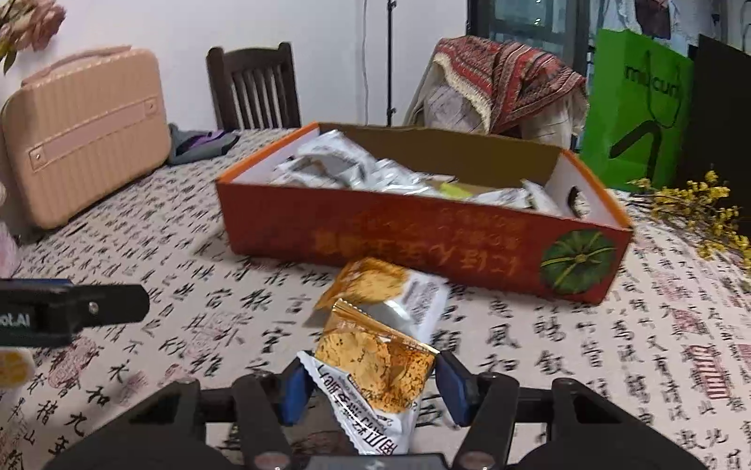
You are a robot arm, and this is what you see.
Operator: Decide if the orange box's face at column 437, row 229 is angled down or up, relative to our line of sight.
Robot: down
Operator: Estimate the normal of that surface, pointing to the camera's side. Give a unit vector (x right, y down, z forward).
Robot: [-0.23, 0.53, -0.81]
